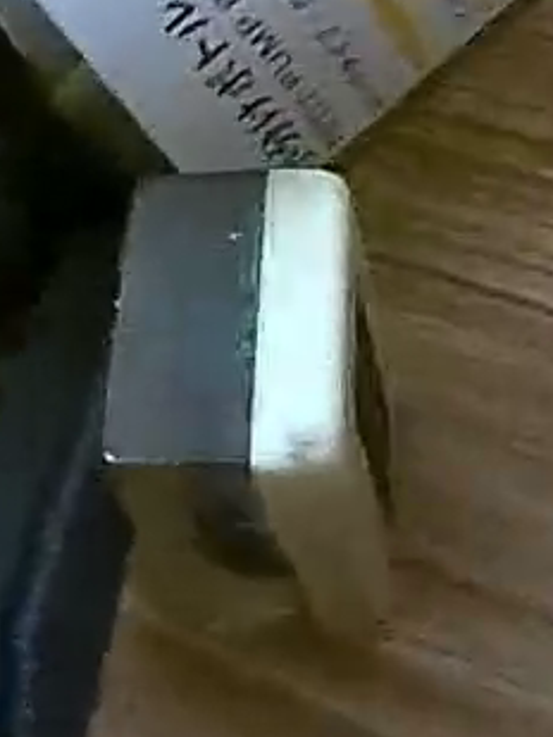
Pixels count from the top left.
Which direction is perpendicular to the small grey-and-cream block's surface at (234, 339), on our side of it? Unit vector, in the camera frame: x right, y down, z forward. [-0.07, -0.55, -0.83]
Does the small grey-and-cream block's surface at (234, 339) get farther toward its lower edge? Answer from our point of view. no
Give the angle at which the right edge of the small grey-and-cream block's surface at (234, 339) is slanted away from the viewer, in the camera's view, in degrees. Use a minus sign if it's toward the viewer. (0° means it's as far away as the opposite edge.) -6
